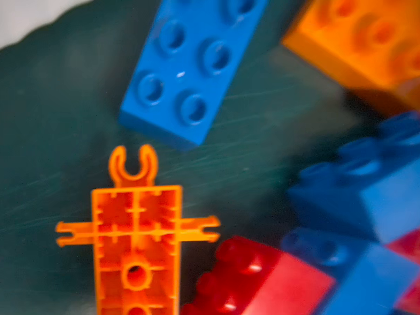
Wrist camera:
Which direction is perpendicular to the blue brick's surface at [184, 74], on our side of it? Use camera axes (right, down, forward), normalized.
(0.33, -0.13, -0.94)
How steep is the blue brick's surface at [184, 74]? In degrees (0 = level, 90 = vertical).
5°
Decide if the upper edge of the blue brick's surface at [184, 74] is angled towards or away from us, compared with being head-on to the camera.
away
